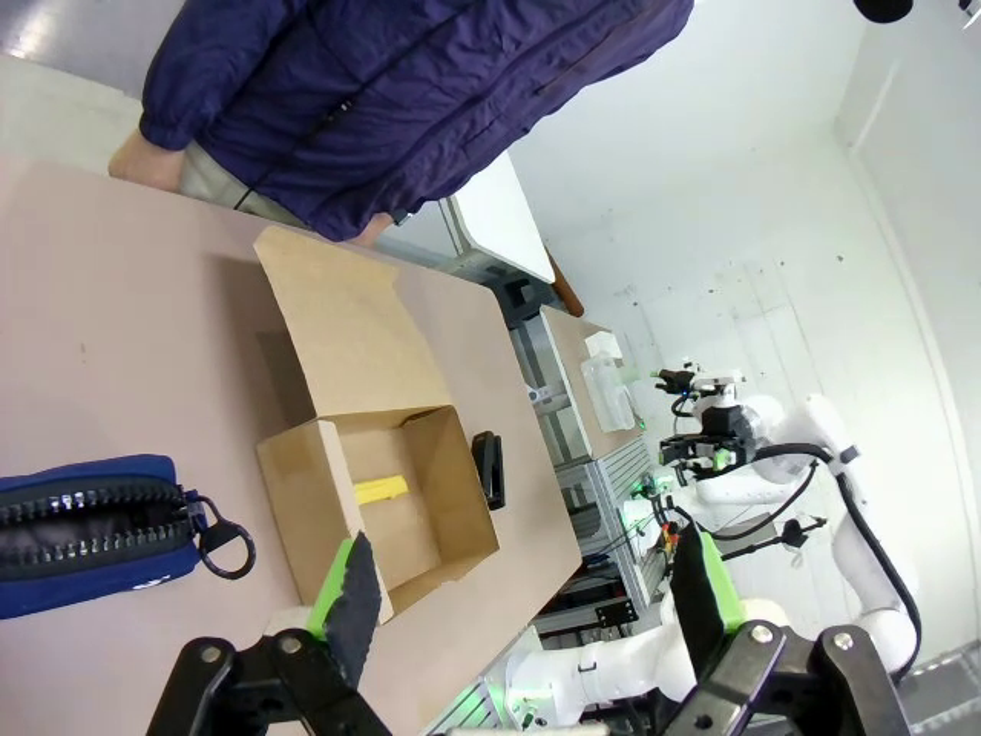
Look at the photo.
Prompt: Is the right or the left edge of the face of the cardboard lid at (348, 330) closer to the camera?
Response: left

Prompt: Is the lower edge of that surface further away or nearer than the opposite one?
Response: nearer

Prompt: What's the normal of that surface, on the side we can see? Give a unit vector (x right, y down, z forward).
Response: (0.81, -0.48, -0.35)

